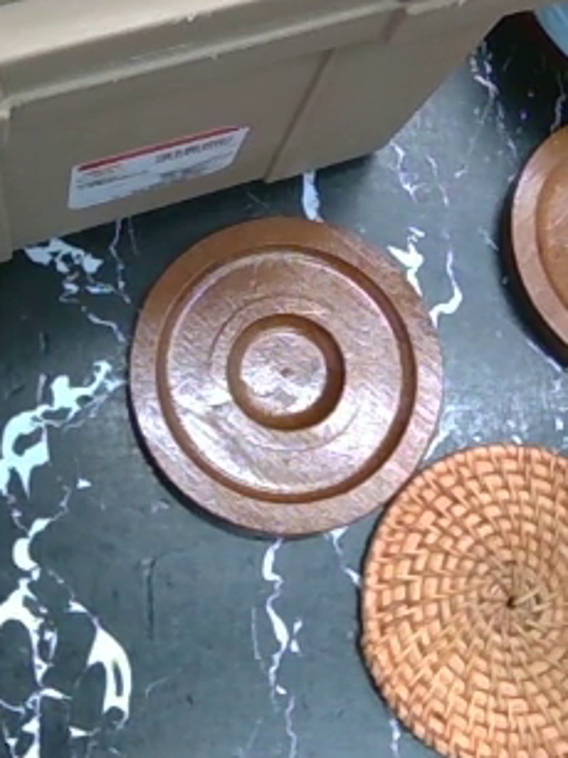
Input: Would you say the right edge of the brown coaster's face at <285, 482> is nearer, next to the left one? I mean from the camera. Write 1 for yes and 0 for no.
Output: 0
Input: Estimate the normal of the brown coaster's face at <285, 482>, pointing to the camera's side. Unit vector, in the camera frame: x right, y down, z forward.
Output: [0.19, -0.16, -0.97]
